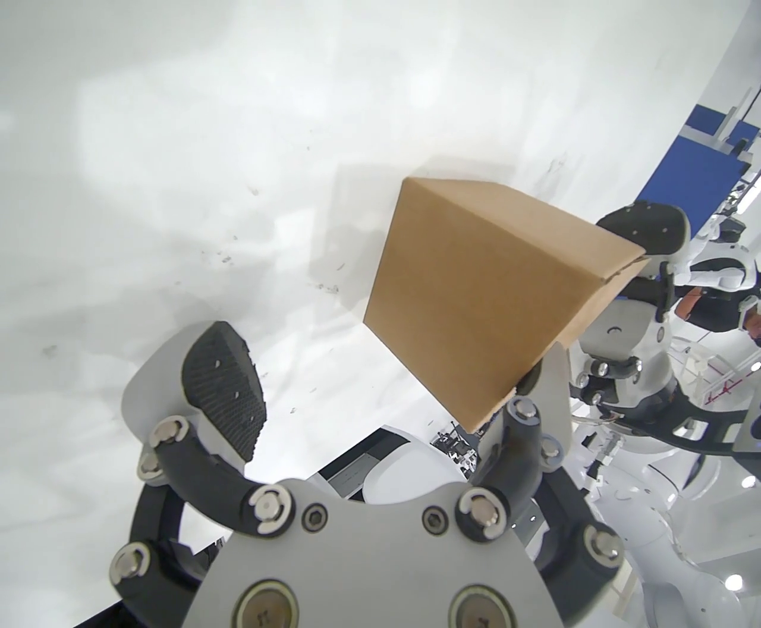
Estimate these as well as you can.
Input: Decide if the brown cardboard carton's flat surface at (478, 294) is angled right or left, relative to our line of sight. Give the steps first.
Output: Normal (right, down, forward): x=-0.70, y=0.29, z=-0.65
Result: left
